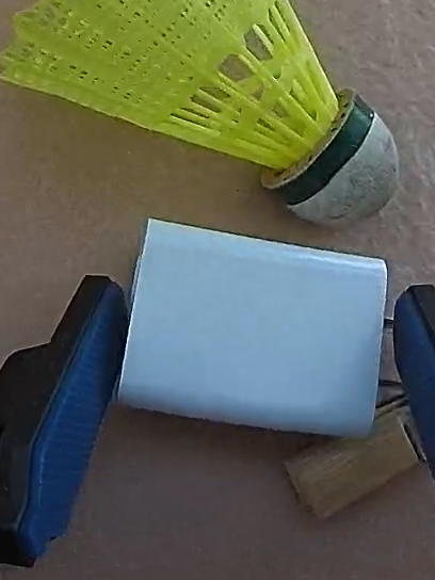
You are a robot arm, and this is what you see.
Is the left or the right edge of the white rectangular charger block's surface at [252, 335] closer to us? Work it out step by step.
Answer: Normal (right, down, forward): x=0.14, y=-0.14, z=-0.98
Result: Left
